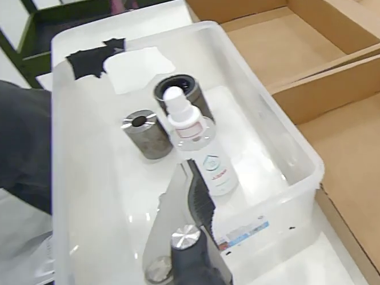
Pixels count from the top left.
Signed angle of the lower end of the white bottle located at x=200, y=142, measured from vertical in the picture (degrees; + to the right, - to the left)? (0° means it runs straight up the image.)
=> 32
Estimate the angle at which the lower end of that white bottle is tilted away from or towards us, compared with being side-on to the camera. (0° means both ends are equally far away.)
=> 42 degrees away
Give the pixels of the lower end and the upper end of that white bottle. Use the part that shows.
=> x=231, y=191 and x=167, y=88
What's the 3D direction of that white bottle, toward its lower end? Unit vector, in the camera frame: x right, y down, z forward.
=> [0.39, 0.67, 0.63]
